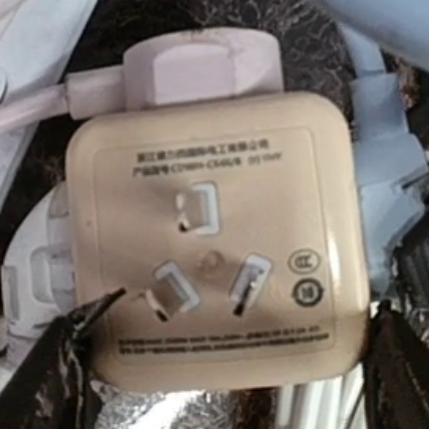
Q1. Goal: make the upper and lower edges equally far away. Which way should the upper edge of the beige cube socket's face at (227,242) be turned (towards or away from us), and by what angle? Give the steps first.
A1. Normal (right, down, forward): x=-0.13, y=0.00, z=-0.99
Result: turn it 3° away from us

